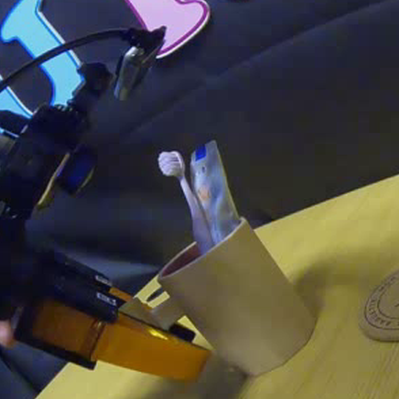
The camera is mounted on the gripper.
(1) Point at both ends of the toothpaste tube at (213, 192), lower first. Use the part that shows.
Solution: (228, 241) and (199, 144)
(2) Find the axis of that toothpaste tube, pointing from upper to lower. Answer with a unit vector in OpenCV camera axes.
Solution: x=0.26, y=0.92, z=-0.28
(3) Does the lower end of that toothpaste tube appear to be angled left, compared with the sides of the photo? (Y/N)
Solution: N
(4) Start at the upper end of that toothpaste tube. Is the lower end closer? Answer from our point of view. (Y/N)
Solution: Y
